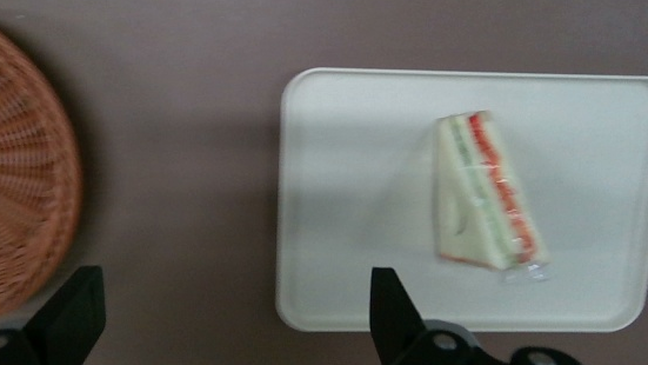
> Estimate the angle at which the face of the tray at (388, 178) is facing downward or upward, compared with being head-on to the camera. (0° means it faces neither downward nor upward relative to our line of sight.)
Down by 16 degrees.
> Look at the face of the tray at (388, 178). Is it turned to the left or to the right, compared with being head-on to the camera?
Right.
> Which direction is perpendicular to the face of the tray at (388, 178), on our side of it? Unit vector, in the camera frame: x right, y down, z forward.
x=0.12, y=0.28, z=-0.95
